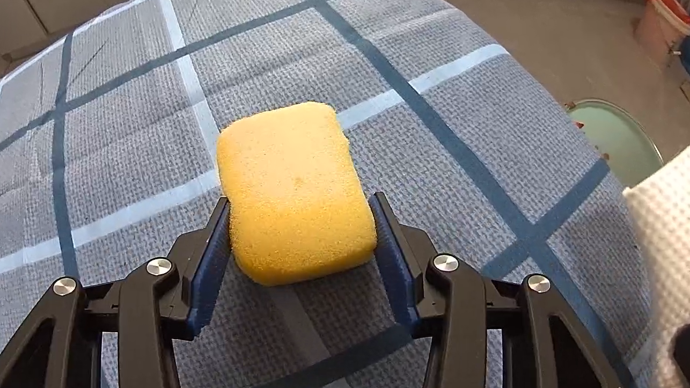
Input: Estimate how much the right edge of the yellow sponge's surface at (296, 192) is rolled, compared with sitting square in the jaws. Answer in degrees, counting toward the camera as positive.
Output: 3
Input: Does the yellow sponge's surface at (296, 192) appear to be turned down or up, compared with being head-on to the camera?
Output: up
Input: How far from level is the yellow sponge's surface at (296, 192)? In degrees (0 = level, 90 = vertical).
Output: 4 deg
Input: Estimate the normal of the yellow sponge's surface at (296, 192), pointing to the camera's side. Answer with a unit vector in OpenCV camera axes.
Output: [0.08, -0.39, -0.92]
